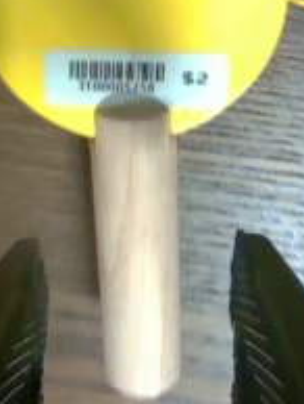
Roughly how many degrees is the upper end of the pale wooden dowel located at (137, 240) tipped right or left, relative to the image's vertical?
1° left

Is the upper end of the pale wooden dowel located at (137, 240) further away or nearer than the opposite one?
Nearer

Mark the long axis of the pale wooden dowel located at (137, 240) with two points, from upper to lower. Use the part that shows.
(134, 99) and (141, 398)

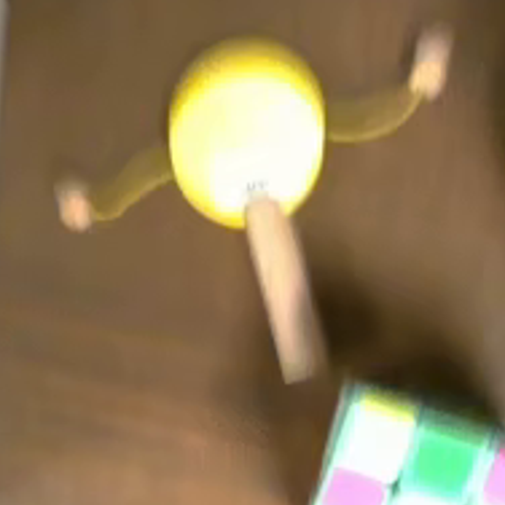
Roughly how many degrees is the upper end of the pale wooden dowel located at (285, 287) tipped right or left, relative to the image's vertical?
15° left

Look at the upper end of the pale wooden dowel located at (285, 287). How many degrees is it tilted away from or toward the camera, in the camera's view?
4° away

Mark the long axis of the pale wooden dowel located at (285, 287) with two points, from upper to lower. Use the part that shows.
(260, 196) and (309, 378)

